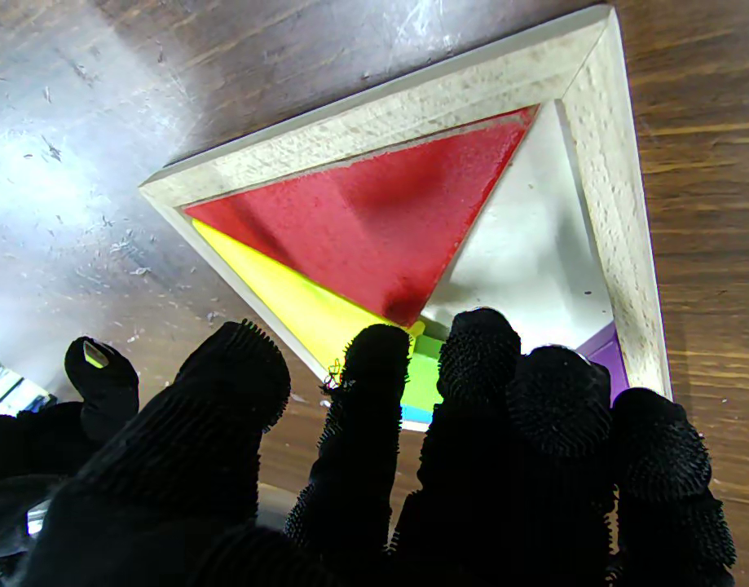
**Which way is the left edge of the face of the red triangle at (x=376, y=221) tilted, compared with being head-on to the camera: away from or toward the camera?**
away from the camera

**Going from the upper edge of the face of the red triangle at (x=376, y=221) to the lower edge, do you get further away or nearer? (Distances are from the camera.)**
further away

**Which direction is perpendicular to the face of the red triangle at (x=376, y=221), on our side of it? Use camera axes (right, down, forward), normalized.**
(-0.41, 0.72, -0.56)

